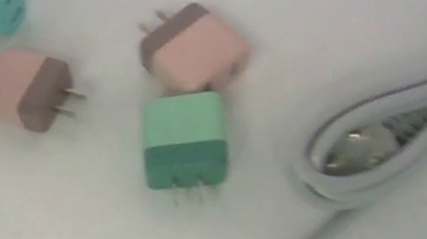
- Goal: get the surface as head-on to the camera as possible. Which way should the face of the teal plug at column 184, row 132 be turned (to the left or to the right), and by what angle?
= turn it to the right by 3 degrees
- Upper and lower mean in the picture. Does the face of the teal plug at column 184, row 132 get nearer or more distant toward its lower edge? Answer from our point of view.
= nearer
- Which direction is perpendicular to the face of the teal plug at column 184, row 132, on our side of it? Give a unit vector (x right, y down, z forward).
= (-0.01, -0.54, -0.84)
